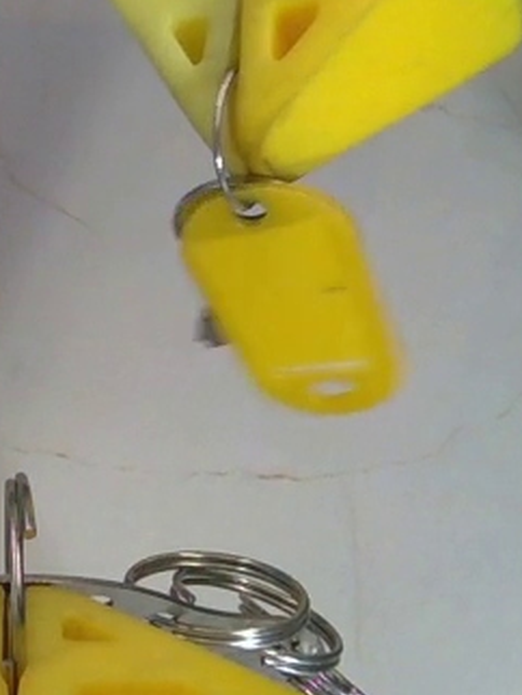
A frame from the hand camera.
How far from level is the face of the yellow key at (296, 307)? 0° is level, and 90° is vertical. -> 63°
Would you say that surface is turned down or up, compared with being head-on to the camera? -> down
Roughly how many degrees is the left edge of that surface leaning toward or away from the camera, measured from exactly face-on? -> away by 7°
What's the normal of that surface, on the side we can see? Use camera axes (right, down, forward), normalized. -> [-0.15, 0.35, -0.92]
